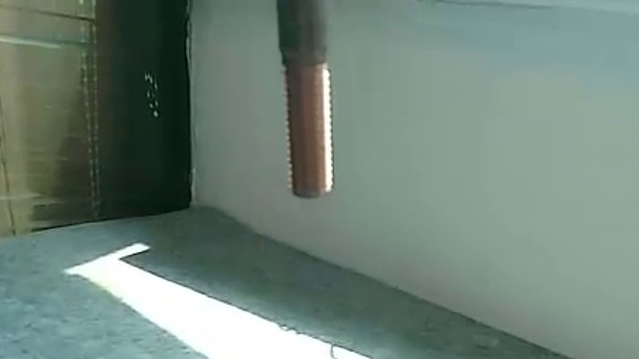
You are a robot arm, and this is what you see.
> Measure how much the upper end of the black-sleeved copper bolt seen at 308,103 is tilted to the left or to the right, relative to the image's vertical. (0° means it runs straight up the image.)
3 deg left
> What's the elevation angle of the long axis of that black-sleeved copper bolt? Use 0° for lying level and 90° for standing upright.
84 deg
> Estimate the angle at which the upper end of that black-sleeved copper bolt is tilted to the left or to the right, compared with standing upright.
6 deg left
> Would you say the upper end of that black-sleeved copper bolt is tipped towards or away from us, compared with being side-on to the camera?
Towards
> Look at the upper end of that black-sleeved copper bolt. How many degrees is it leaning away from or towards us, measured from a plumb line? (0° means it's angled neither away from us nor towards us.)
3 deg towards
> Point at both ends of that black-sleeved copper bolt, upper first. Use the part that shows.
303,0 and 312,197
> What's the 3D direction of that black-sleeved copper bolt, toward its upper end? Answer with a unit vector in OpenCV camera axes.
[-0.03, -0.96, -0.27]
